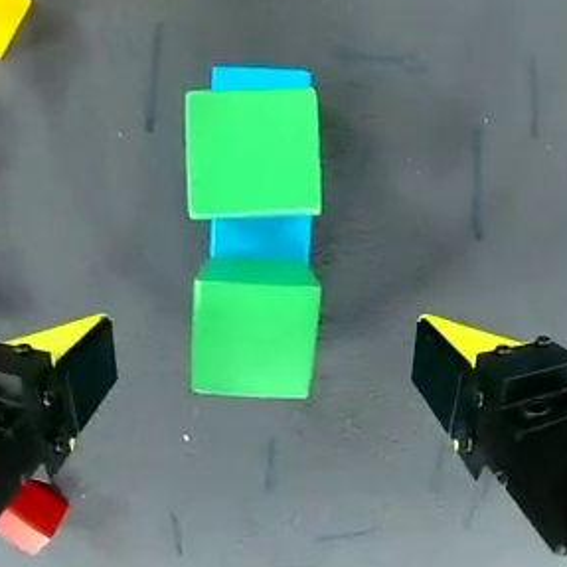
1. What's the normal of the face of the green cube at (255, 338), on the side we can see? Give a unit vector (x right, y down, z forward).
(0.07, 0.26, -0.96)
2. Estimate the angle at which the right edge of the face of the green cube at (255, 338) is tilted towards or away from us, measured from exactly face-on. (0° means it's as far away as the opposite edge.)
1° away
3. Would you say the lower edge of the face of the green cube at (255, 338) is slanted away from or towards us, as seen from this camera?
away
